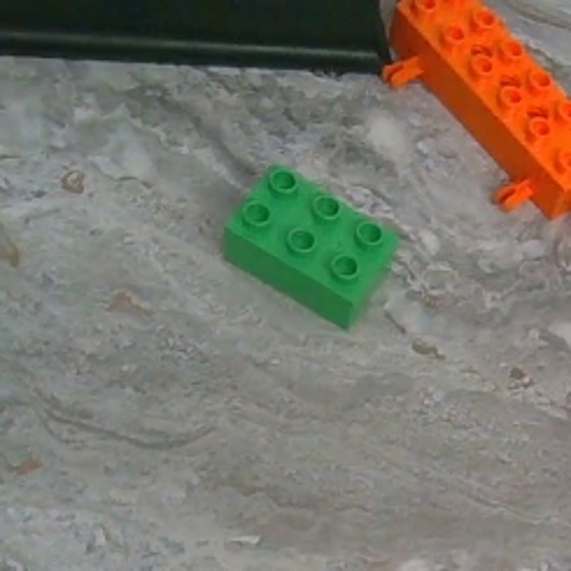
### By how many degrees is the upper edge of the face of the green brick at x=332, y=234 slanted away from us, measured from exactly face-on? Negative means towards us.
32

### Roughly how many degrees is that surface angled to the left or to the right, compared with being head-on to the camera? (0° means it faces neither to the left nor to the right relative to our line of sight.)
to the right by 6 degrees

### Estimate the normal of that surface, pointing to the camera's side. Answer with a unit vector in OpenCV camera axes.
x=0.04, y=-0.49, z=-0.87

